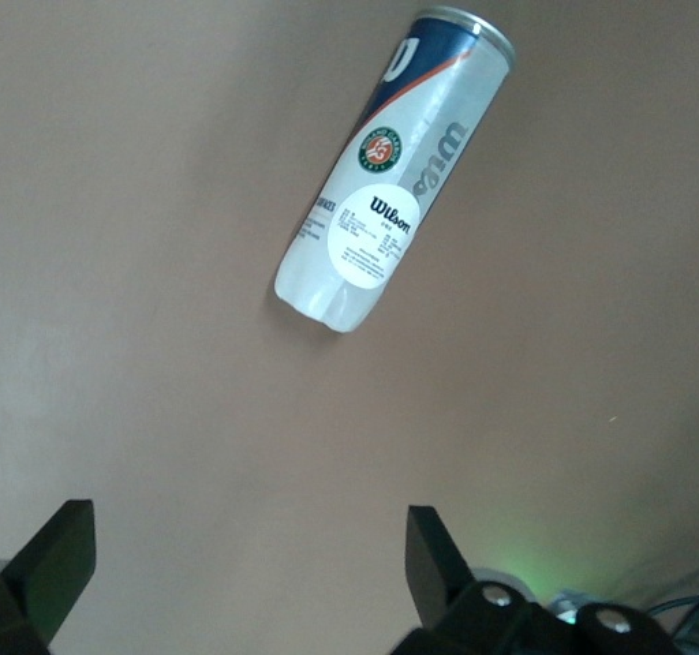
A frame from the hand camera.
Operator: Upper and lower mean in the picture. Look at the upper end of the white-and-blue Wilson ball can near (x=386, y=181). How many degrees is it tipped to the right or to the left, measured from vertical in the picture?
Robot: to the right by 30°
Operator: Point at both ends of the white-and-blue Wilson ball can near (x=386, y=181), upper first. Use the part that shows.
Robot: (x=481, y=19) and (x=307, y=317)
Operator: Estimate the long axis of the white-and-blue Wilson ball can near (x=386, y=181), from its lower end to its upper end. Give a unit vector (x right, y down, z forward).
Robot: [0.51, -0.85, -0.12]
